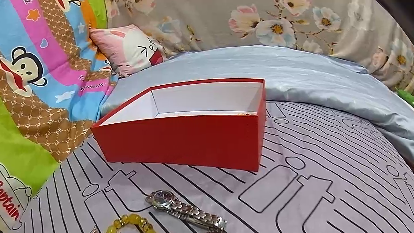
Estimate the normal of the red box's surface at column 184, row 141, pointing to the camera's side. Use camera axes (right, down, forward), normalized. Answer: x=-0.28, y=0.43, z=-0.86
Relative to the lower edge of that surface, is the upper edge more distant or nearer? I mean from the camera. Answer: Nearer.
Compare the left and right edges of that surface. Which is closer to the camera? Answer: The right edge.
